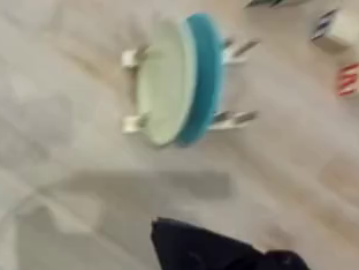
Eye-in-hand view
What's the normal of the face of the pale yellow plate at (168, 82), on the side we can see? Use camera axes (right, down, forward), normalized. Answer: (-0.93, -0.01, -0.36)
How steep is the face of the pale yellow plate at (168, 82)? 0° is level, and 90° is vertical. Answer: 85°
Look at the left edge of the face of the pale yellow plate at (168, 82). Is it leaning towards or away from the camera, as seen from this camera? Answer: Away from the camera
